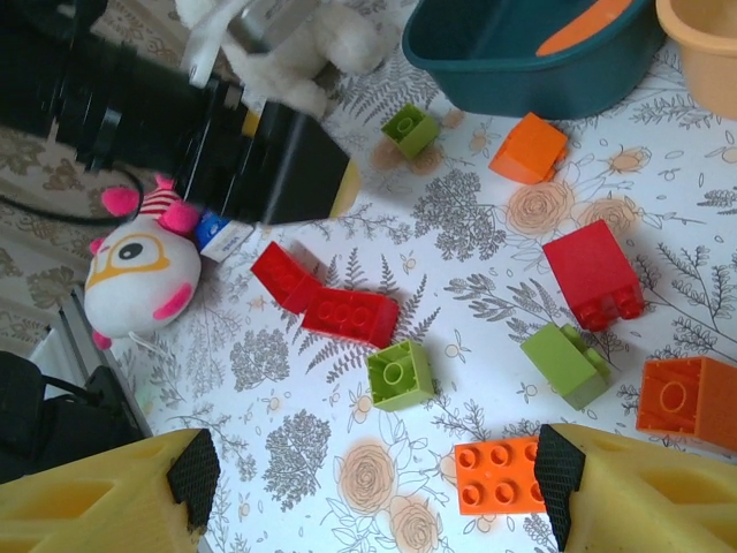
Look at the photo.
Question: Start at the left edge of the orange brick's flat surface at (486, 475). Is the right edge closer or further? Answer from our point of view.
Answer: Closer.

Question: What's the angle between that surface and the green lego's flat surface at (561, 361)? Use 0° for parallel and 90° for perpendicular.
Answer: 2 degrees.

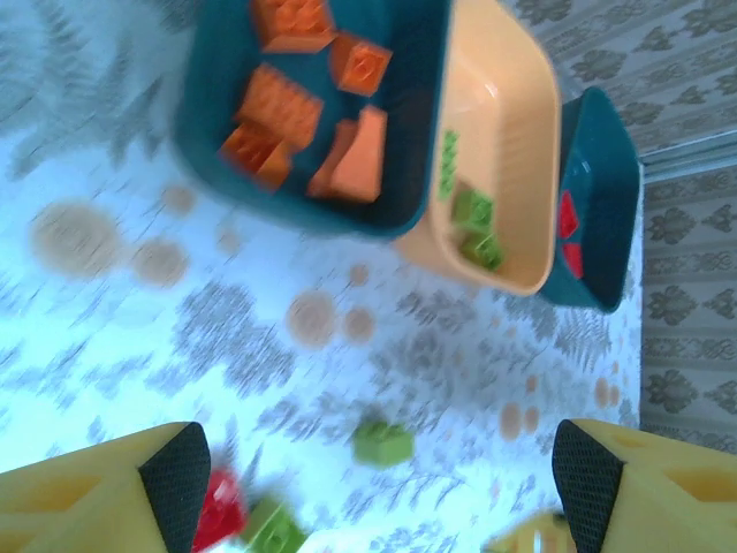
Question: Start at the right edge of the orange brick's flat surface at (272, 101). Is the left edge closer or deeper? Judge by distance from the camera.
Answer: Closer.

